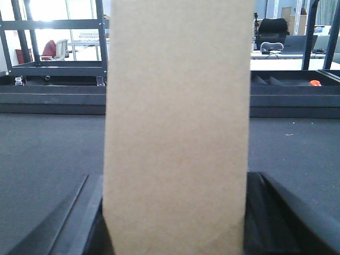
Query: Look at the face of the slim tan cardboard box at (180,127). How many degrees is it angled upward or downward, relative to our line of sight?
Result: downward by 3°
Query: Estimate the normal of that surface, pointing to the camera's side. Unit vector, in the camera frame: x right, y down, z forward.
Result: [-0.03, 0.05, -1.00]
